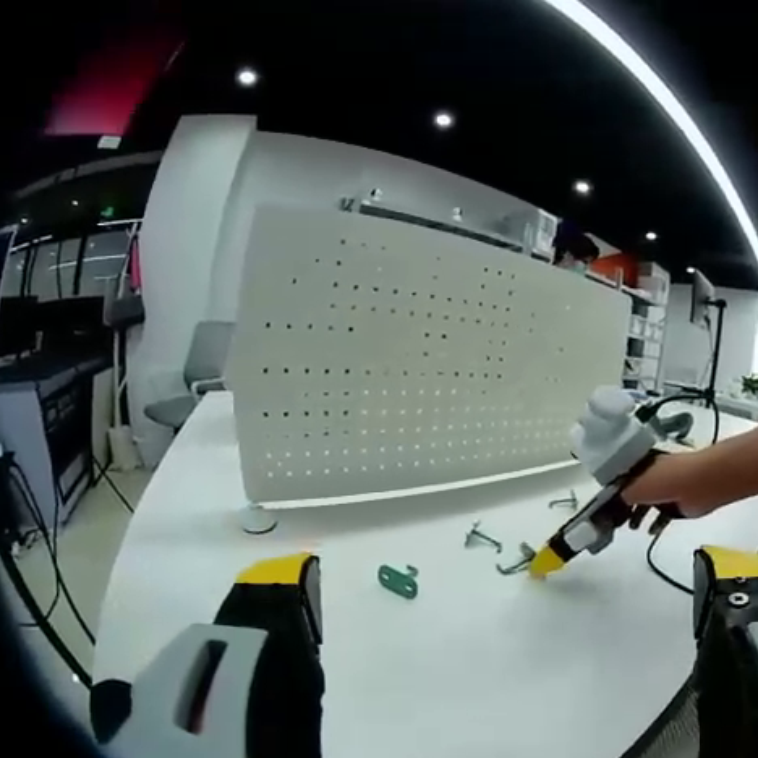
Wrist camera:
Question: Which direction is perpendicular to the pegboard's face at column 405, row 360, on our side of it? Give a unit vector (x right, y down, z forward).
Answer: x=0.29, y=0.18, z=-0.94

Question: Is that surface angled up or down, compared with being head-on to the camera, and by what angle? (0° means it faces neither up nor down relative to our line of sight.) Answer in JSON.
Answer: {"direction": "down", "degrees": 8}

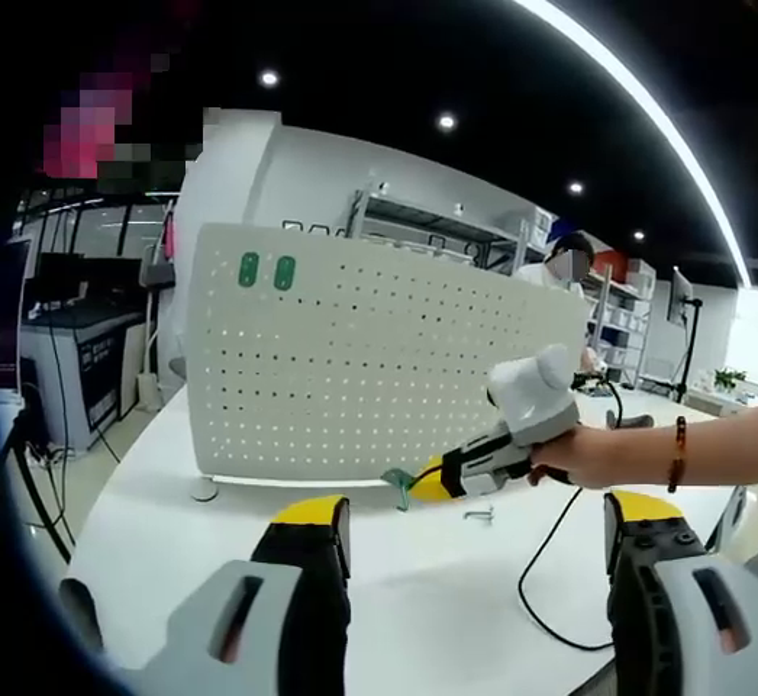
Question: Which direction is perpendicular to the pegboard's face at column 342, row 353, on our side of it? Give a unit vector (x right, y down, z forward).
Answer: x=0.23, y=0.20, z=-0.95

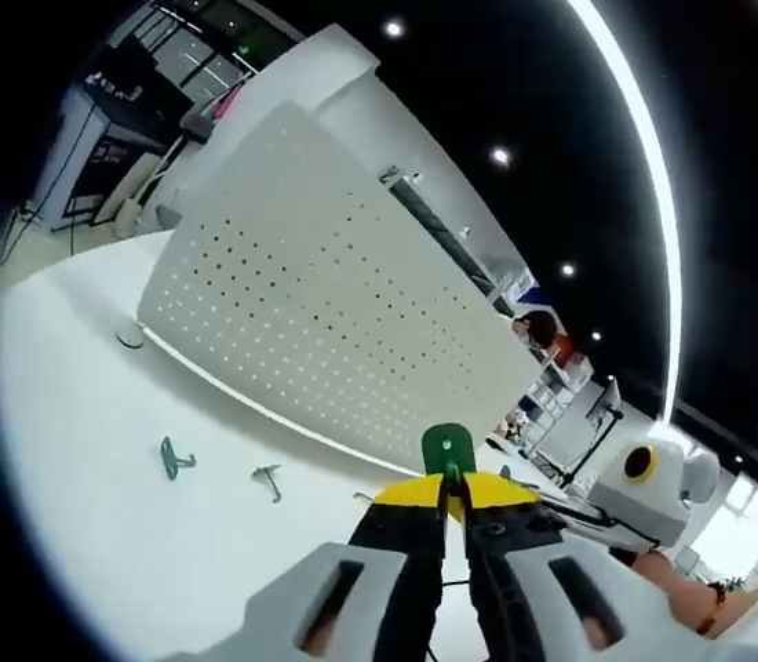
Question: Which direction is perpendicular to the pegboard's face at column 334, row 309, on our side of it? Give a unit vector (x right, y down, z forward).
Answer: x=0.27, y=0.36, z=-0.89

